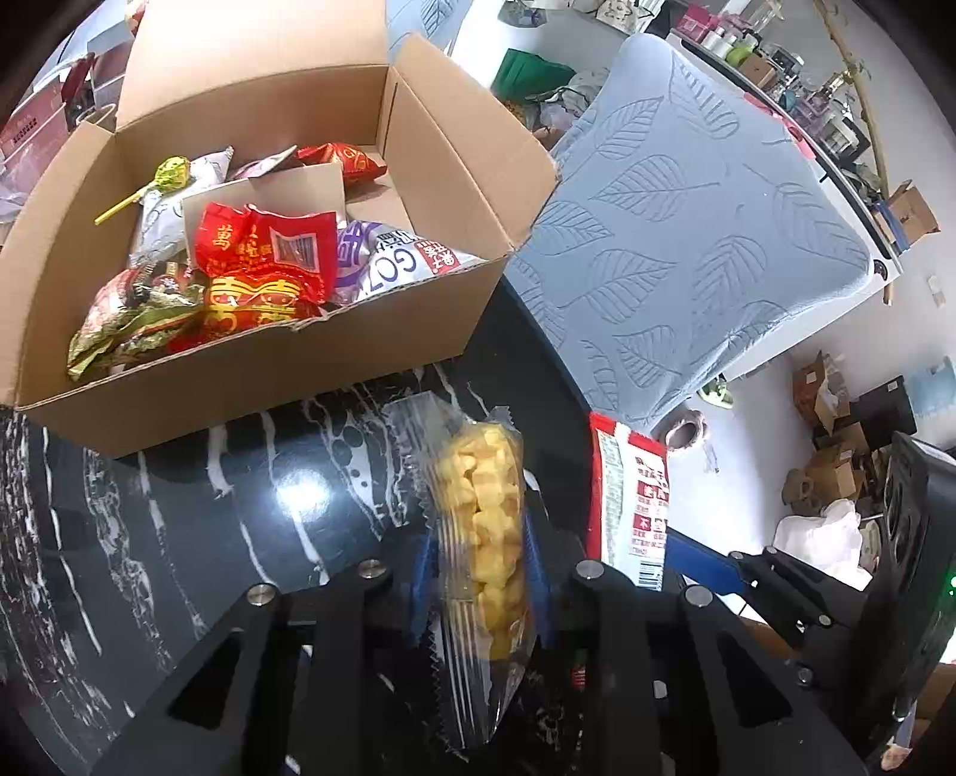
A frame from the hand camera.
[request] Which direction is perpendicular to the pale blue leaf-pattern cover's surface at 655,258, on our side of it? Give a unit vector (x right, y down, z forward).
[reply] [-0.55, 0.26, -0.80]
